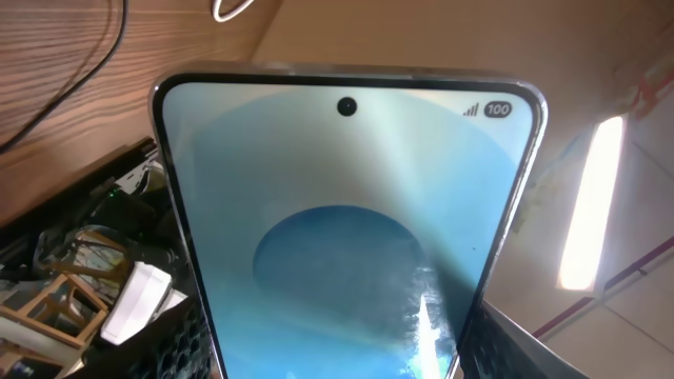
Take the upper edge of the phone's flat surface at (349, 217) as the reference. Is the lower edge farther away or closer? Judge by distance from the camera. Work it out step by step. Normal (right, down, forward): [-0.04, 0.45, -0.89]
Result: Farther away
